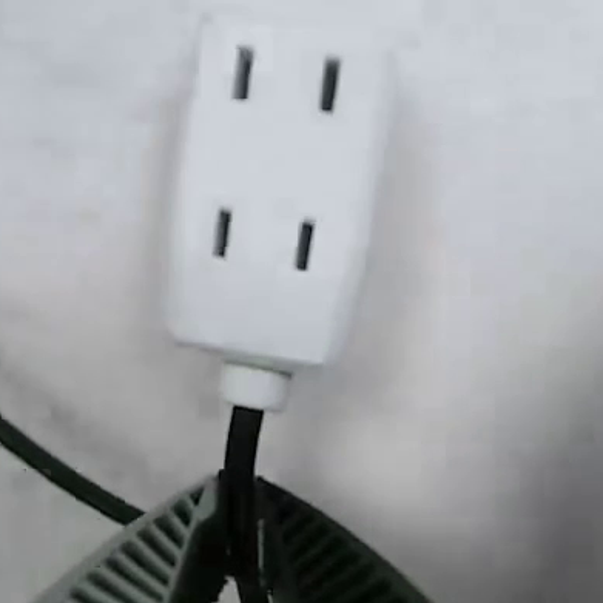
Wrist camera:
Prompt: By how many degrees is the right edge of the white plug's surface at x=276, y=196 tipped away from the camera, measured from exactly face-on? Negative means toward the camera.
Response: -6

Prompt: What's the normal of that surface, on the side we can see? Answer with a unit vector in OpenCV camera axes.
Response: x=-0.07, y=0.05, z=-1.00

